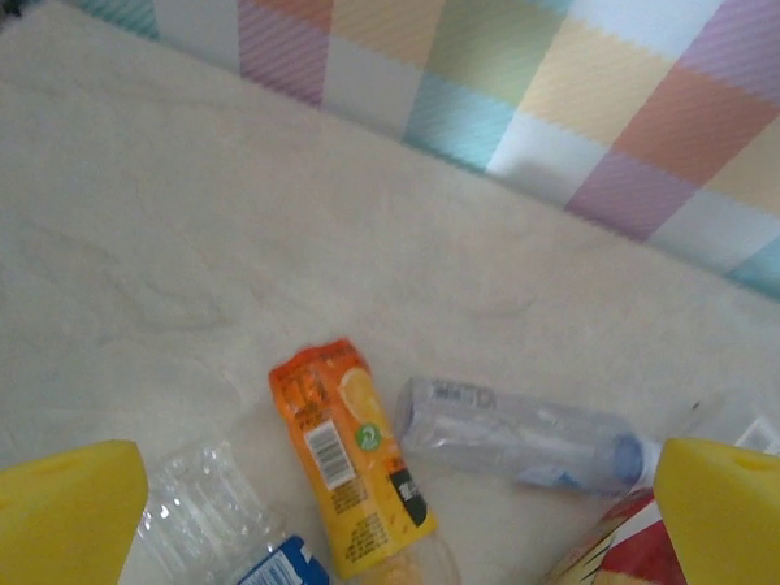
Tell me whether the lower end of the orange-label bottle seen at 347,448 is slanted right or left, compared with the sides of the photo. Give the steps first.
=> Ends: lower 387,560; upper 311,347
Result: right
